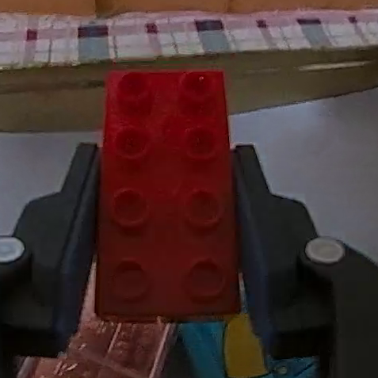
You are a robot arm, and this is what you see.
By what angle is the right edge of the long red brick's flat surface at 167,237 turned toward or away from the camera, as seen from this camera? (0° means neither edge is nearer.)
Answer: 0 degrees
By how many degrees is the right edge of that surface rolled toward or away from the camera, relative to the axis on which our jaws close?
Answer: 1 degree toward
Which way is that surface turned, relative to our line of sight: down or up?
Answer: up
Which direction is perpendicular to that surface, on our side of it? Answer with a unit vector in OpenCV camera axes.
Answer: (0.04, -0.30, -0.95)
